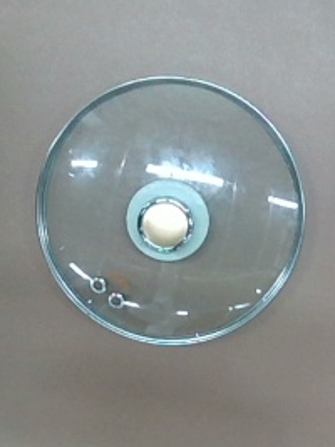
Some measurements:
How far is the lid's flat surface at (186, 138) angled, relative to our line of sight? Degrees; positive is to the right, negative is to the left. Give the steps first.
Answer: Normal (right, down, forward): (-0.07, 0.11, -0.99)
Result: -3
